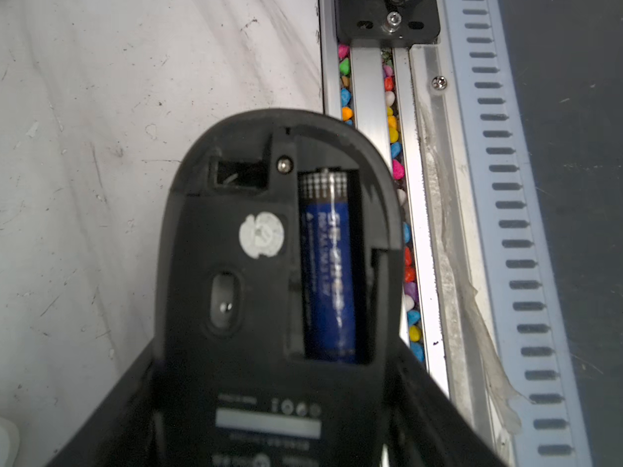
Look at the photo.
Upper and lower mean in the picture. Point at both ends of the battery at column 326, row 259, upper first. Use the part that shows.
column 322, row 169 and column 331, row 362

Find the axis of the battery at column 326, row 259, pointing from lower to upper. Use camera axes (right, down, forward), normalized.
[-0.03, -1.00, 0.01]

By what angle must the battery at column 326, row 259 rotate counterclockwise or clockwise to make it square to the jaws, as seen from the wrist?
turn it 1° clockwise

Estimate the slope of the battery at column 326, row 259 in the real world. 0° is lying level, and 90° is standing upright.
5°

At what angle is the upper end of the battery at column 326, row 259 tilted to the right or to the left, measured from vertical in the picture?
3° to the left

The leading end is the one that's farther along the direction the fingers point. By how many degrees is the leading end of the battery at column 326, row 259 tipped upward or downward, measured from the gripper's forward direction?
52° upward

